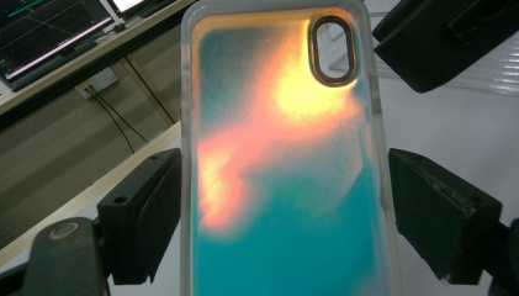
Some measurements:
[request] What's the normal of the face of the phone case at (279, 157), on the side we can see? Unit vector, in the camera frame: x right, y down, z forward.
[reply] x=0.00, y=-0.16, z=-0.99
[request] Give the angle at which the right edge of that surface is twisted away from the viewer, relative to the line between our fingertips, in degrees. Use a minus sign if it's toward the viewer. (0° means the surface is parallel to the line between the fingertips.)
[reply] 0
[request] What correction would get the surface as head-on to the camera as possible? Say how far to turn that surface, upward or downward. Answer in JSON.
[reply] {"turn": "down", "degrees": 7}
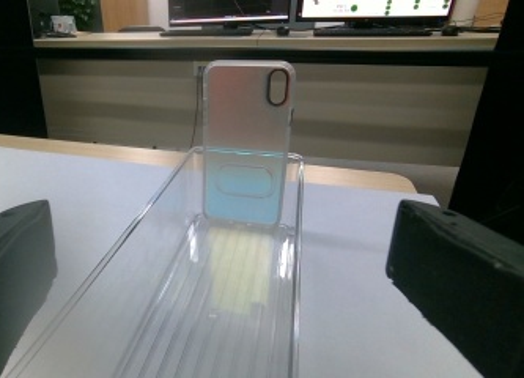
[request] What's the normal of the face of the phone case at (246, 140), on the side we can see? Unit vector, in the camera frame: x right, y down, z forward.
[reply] x=-0.07, y=0.42, z=-0.91
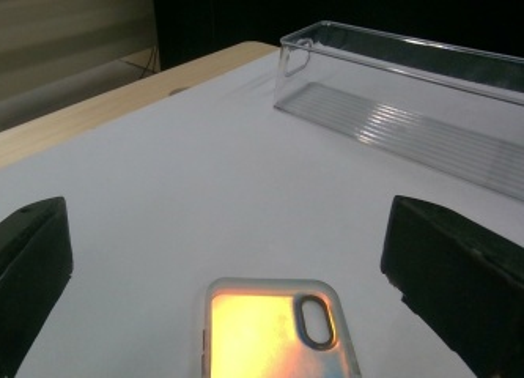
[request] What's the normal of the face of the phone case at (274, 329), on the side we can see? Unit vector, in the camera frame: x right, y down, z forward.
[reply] x=0.14, y=-0.76, z=-0.64
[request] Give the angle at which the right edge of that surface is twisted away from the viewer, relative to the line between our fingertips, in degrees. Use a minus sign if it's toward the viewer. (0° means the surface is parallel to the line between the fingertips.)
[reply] 0
